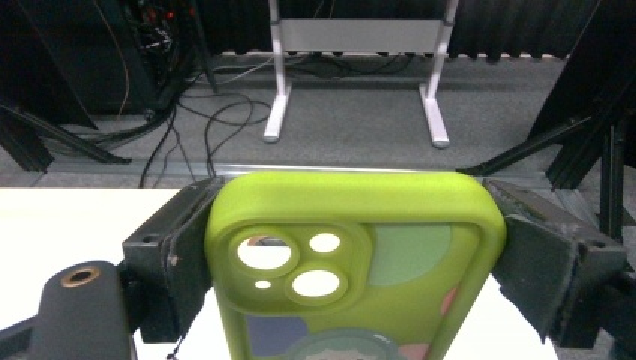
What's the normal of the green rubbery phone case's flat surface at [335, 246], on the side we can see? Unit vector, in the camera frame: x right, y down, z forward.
(0.06, 0.51, -0.86)
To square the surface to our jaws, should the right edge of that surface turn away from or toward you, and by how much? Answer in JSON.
{"turn": "toward", "degrees": 3}
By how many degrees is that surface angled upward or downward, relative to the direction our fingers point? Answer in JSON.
{"direction": "down", "degrees": 13}
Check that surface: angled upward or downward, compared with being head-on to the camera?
Down
